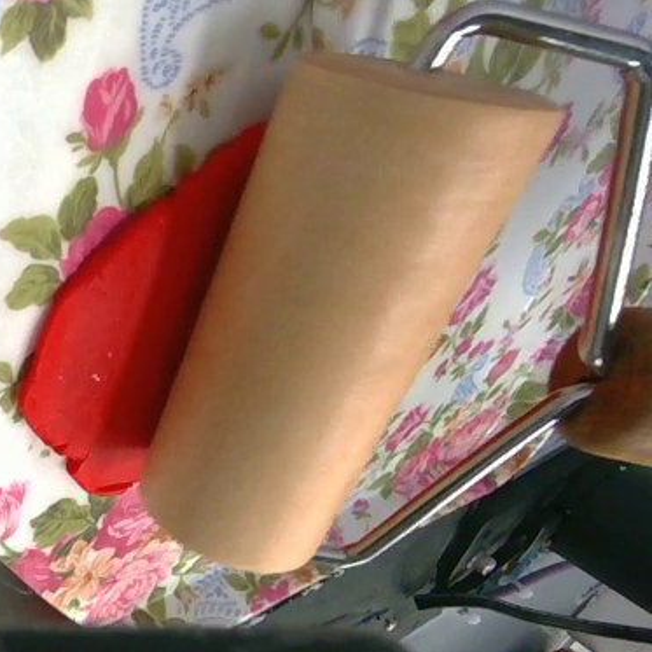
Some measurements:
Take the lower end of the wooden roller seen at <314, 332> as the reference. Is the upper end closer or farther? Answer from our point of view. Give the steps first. Ends: upper <433, 69>; lower <211, 557>
Axis, lower to upper (right, down, forward): x=0.34, y=-0.87, z=-0.36
Result: Closer.
